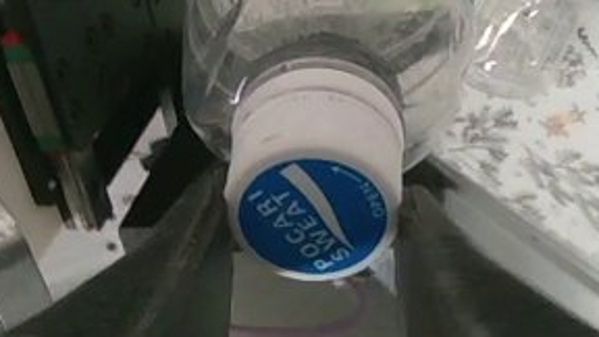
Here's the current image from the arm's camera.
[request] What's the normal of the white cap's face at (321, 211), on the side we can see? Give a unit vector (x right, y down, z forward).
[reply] (-0.08, 0.55, -0.83)
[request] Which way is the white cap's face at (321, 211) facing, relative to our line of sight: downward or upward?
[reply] down
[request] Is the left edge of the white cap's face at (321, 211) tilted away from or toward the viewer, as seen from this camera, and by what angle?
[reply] 4° away
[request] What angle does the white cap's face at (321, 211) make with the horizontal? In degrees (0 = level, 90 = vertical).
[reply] 52°
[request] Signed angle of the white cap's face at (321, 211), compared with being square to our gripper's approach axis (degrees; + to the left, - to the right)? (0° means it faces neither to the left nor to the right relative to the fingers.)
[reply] 3
